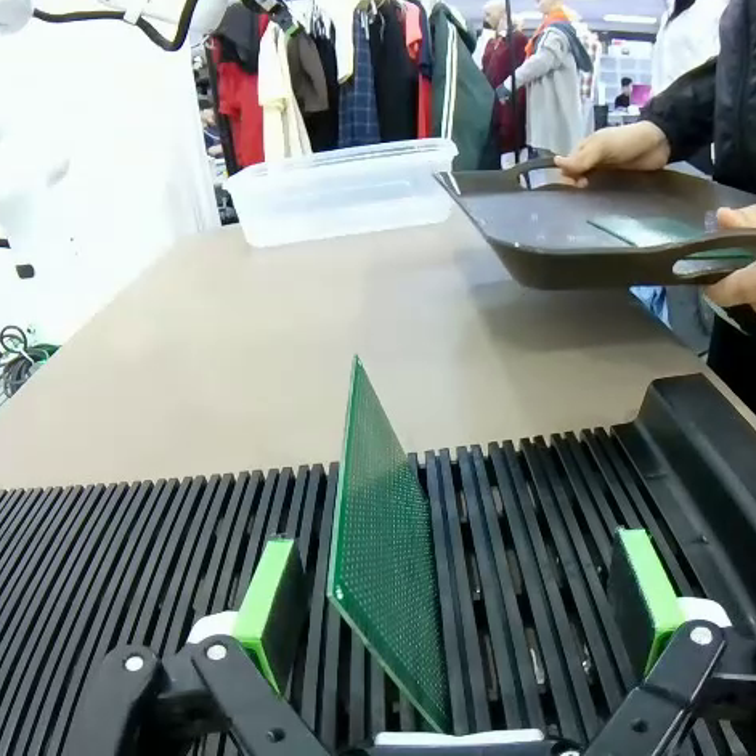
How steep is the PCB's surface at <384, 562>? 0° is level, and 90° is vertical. 75°
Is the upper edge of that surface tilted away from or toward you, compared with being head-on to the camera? away from me
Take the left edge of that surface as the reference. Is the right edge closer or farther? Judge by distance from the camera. farther
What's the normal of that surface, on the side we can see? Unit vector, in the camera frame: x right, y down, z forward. [0.92, -0.33, -0.19]
